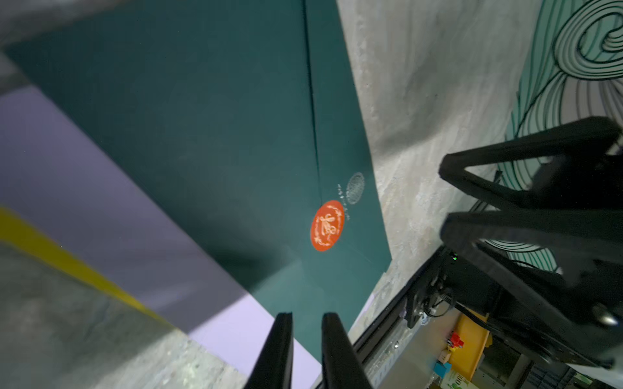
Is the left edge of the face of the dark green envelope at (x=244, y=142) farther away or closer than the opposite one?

Closer

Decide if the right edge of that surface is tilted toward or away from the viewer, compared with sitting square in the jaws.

Away

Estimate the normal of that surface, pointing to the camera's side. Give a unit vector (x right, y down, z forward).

(0.64, 0.28, -0.71)

